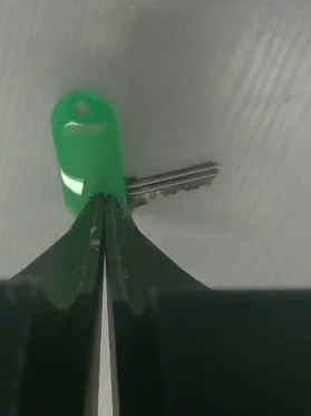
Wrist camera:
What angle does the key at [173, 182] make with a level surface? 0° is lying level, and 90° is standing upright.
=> 2 degrees.
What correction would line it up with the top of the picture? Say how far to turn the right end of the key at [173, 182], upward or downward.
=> Turn it 14 degrees down.
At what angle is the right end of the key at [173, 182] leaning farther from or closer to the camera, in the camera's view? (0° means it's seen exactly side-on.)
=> 6 degrees closer.
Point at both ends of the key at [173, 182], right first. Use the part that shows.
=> [220, 170] and [126, 194]
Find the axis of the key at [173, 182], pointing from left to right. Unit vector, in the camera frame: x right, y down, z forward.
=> x=0.96, y=-0.23, z=-0.16
